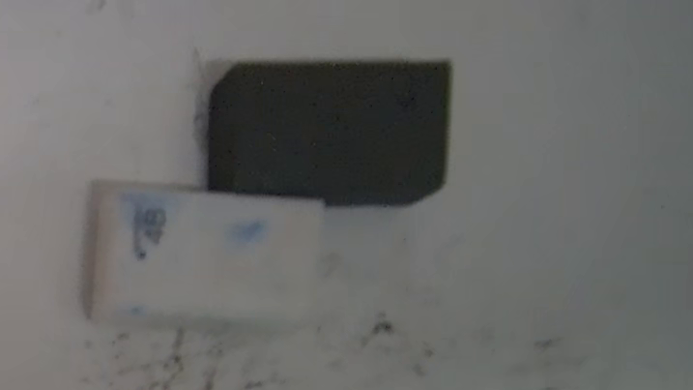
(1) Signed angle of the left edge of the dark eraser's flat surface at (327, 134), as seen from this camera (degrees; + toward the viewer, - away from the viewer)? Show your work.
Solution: Normal (right, down, forward): x=0.58, y=-0.33, z=-0.74
Result: 37
